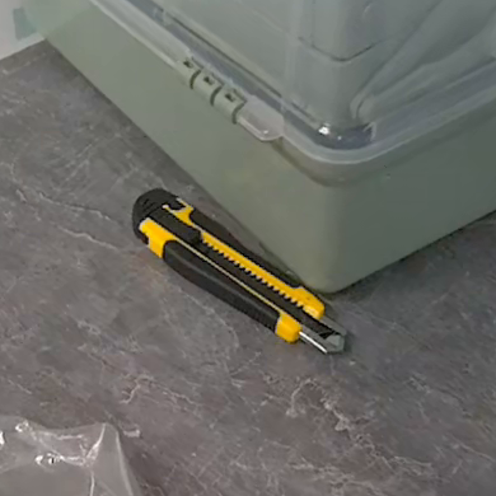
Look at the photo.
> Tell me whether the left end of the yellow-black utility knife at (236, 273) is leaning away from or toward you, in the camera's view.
Away from me
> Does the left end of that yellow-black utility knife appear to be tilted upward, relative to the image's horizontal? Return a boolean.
True
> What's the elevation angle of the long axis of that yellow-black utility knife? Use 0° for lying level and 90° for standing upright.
3 degrees
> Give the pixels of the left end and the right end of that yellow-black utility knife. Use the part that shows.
(133, 204) and (344, 347)
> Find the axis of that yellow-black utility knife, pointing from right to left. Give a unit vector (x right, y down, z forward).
[-0.76, -0.49, 0.43]
